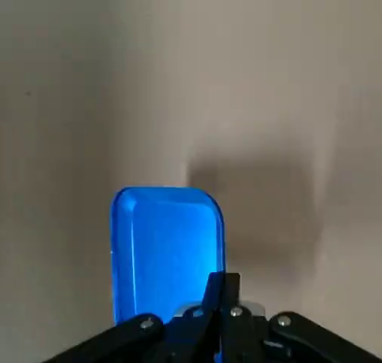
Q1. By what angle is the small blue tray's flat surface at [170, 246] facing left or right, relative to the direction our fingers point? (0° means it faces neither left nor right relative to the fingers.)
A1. 15° left

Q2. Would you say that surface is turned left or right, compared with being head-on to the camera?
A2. Left

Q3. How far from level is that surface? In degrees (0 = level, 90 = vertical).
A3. 6°

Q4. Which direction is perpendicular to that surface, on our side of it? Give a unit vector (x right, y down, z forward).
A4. (-0.42, 0.05, -0.91)

